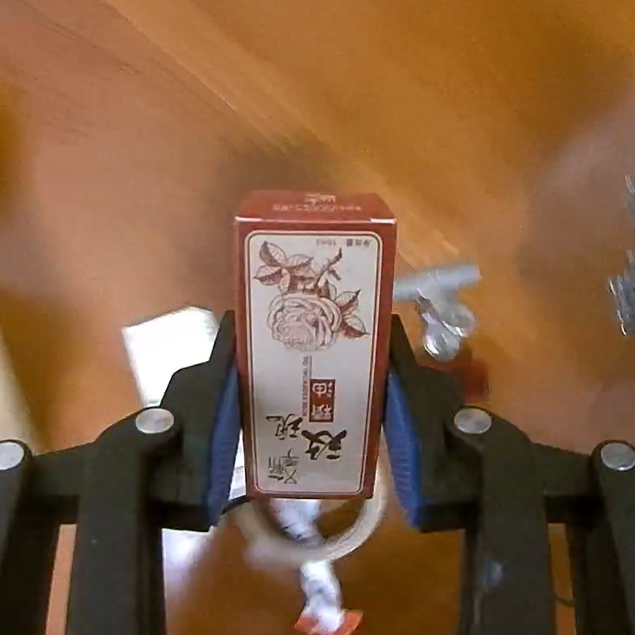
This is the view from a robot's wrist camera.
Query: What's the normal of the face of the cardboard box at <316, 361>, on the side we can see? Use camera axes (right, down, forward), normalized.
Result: [0.01, 0.36, -0.93]
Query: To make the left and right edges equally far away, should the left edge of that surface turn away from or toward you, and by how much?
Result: turn it away from me by 1 deg
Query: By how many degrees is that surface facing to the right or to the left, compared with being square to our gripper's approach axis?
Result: left by 2 deg
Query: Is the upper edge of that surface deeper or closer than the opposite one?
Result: closer
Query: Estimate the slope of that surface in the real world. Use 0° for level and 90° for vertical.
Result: 31 deg
